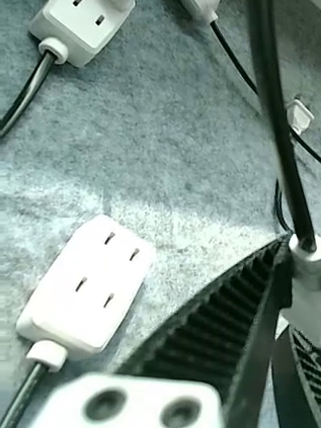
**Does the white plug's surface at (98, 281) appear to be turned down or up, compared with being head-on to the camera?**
Up

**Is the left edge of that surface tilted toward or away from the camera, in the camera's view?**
Toward

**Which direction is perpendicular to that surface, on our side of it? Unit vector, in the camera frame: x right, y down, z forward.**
[0.52, -0.35, -0.78]

